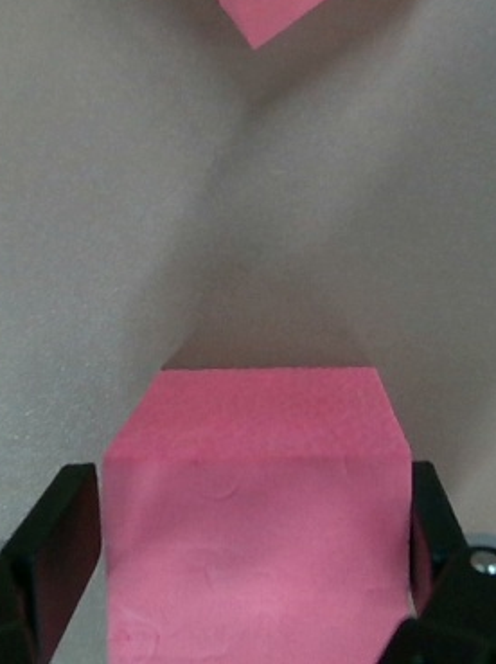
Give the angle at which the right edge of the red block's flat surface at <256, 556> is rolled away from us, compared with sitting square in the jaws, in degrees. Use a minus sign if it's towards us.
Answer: 0
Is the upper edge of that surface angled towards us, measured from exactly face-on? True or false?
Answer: true
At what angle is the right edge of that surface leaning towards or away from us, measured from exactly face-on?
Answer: towards by 3 deg
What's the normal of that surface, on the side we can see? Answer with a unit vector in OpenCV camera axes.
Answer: (-0.06, 0.16, -0.98)
